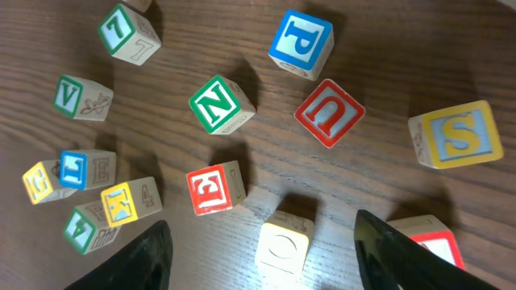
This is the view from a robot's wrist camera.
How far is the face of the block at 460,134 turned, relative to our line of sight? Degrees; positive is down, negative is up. 0
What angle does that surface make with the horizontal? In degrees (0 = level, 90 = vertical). 2°.
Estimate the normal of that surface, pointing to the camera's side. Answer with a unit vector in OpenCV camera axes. x=-0.34, y=0.03, z=-0.94
